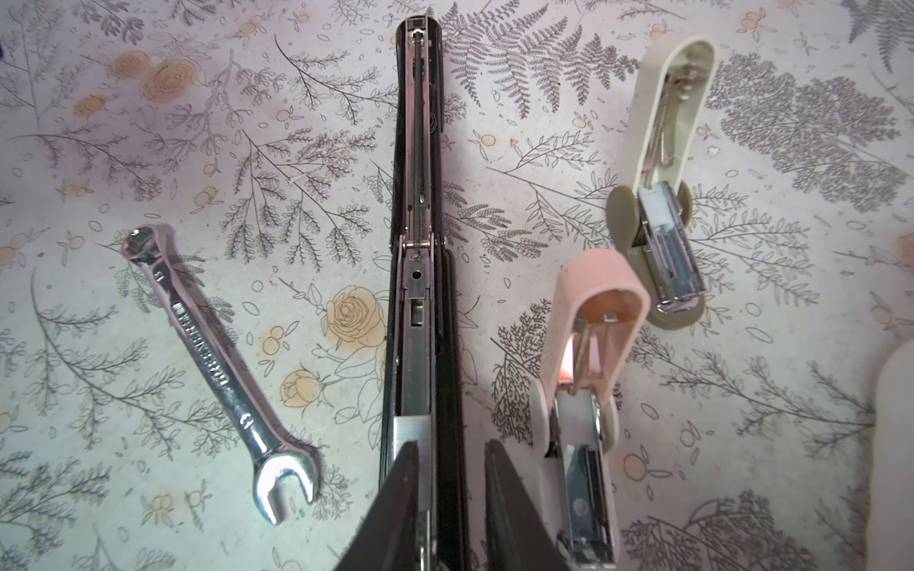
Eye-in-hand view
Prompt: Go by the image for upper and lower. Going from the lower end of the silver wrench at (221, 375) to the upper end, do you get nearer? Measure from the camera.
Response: No

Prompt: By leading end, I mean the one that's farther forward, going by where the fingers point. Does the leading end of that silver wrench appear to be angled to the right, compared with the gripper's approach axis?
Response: No

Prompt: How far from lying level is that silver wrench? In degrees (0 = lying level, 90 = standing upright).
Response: 2°

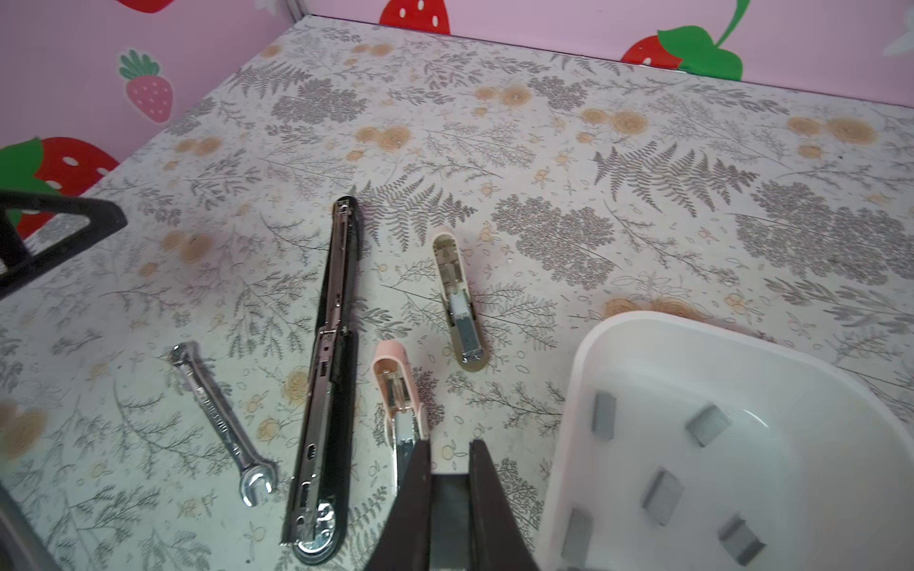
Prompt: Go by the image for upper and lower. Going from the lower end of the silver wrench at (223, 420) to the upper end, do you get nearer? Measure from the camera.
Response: No

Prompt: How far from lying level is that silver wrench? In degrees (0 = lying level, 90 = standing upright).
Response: 2°

